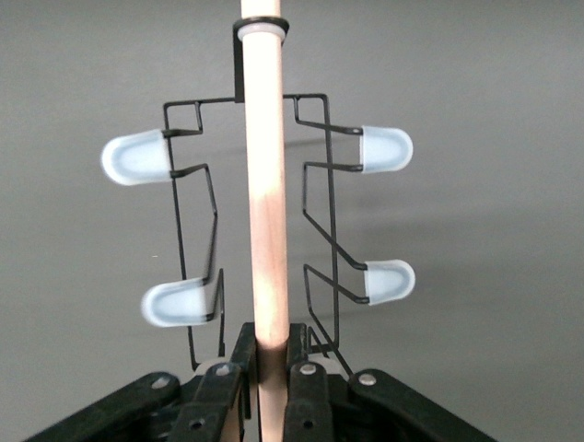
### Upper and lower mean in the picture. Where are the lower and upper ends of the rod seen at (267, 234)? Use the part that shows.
(275, 441) and (260, 31)

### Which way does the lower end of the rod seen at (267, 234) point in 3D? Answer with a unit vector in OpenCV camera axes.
(0.02, 0.99, 0.13)

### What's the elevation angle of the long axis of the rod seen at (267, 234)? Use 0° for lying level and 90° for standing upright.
4 deg.

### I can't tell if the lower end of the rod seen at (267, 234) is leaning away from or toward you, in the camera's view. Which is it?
Away from me.

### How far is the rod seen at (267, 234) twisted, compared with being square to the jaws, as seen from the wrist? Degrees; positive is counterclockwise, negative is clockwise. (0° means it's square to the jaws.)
0

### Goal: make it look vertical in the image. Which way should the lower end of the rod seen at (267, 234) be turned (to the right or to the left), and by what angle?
Turn it 2 deg to the left.

